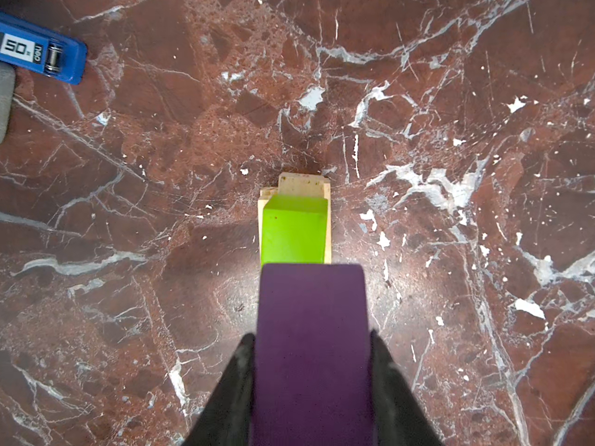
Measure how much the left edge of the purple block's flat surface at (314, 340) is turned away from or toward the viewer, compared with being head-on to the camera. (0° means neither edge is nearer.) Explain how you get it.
Normal (right, down, forward): (-0.08, -0.31, -0.95)
Result: away from the viewer by 1 degree
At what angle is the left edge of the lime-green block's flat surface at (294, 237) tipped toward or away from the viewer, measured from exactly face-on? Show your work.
Normal (right, down, forward): (-0.09, 0.27, -0.96)
Result: away from the viewer by 6 degrees
